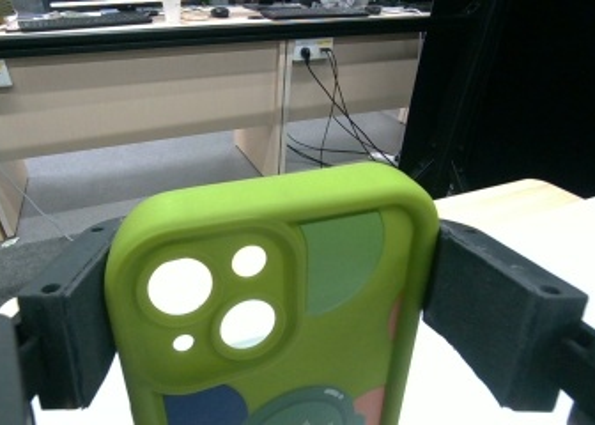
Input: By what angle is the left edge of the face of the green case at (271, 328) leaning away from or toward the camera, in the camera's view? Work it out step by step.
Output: Normal (right, down, forward): [0.32, 0.34, -0.88]
Result: Toward by 19°.
